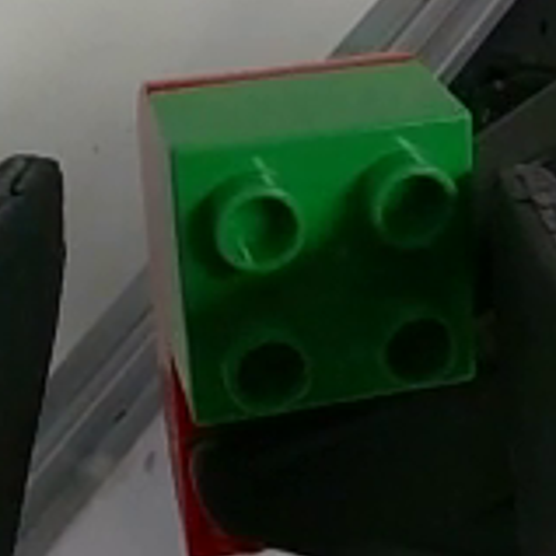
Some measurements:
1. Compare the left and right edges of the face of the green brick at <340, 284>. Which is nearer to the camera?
The left edge
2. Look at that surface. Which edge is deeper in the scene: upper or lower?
The lower edge
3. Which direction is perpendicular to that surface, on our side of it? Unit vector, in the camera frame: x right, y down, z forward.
(0.17, 0.44, -0.88)
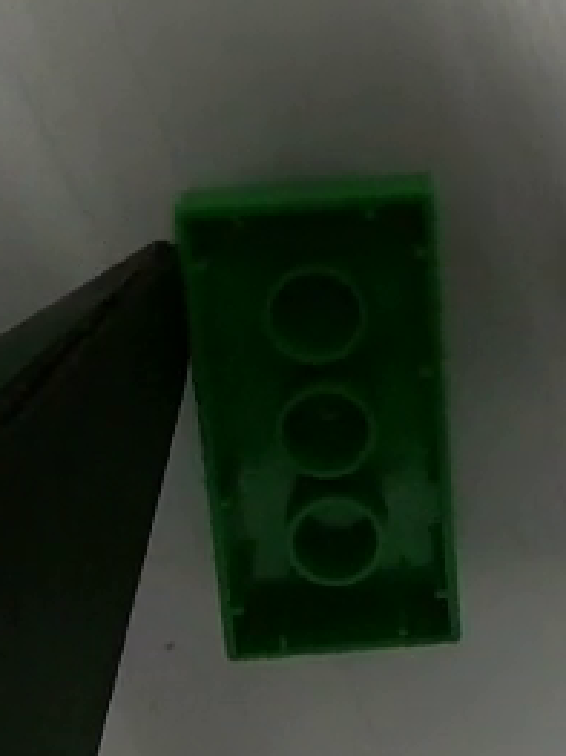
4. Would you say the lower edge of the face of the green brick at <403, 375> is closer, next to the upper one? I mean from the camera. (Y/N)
N
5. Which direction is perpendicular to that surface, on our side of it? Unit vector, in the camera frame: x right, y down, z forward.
(-0.11, 0.42, -0.90)
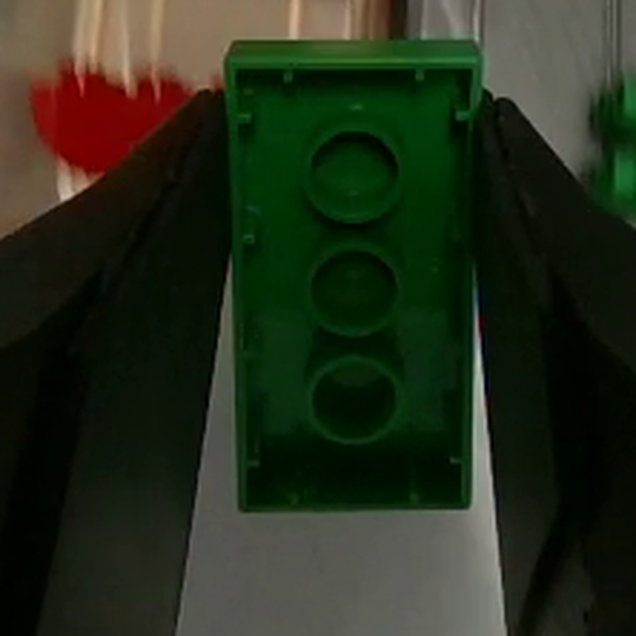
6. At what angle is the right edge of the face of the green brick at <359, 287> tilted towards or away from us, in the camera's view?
1° towards us
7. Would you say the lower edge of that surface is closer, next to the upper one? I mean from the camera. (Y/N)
N
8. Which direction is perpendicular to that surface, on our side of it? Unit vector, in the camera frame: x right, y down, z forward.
(-0.04, 0.38, -0.92)
